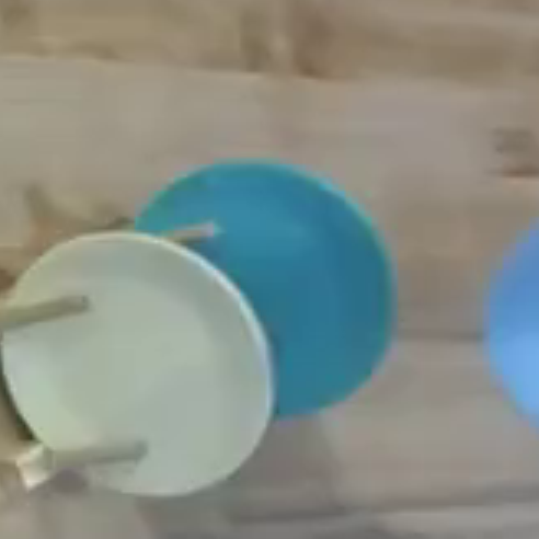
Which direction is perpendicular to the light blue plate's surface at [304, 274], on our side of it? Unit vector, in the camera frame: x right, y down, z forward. (-0.44, 0.31, -0.84)
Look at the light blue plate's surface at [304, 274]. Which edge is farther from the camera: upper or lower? The lower edge
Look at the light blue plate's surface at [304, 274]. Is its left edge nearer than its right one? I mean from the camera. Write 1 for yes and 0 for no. 0
